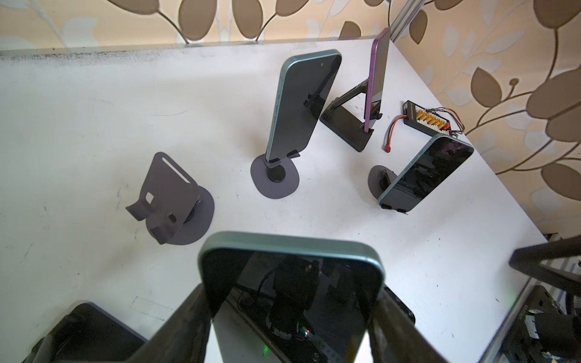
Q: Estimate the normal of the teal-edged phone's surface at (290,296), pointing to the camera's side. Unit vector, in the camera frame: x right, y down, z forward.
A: x=-0.04, y=0.41, z=-0.91
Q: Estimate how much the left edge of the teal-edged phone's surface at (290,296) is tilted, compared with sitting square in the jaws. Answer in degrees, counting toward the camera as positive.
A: -3
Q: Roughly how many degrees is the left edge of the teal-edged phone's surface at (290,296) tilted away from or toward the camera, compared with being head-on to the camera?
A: Away by 4°
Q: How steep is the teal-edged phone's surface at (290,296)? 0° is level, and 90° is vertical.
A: 53°
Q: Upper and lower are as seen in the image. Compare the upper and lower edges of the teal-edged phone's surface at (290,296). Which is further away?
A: Lower
